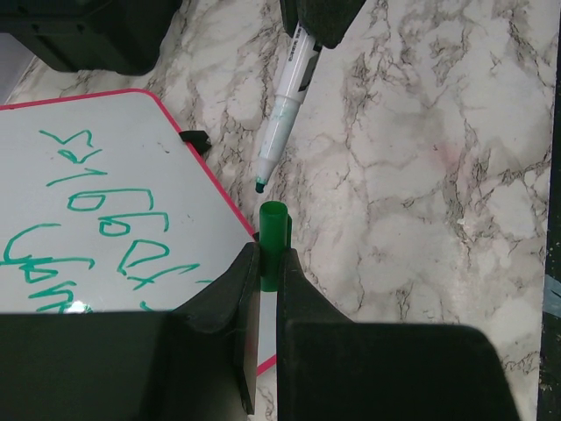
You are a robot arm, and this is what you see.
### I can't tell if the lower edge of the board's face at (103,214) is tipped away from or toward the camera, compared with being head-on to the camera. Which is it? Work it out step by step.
Normal (right, down, forward): x=0.26, y=-0.61, z=-0.75
Result: toward the camera

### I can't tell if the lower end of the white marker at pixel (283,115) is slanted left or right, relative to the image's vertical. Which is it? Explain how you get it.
Ends: lower (257,192); upper (313,29)
Result: left

